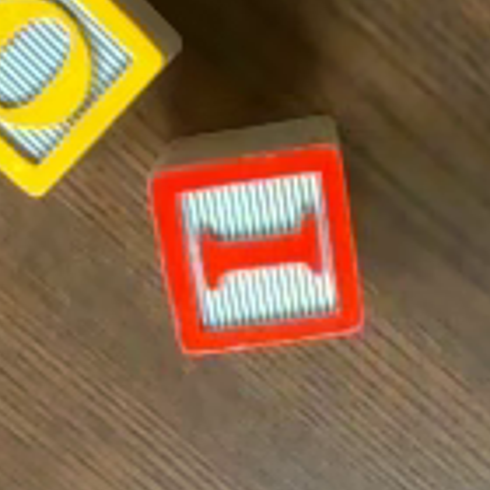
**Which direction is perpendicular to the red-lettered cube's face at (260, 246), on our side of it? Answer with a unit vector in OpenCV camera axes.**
[-0.04, 0.24, -0.97]

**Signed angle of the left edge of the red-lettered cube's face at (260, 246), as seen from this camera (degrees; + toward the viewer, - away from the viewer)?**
-2

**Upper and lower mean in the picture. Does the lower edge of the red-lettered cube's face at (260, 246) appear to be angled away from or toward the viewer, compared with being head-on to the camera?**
Away from the viewer.

